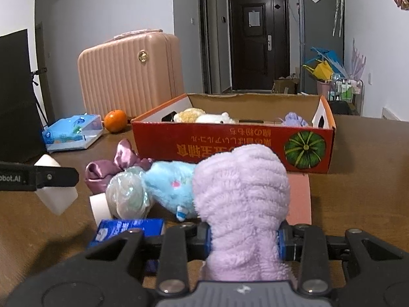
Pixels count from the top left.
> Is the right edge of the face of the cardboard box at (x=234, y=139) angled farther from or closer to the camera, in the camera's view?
Closer to the camera
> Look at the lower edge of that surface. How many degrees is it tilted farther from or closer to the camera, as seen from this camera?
25° farther from the camera
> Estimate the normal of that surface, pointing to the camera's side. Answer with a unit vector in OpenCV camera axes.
(-0.36, 0.46, -0.81)
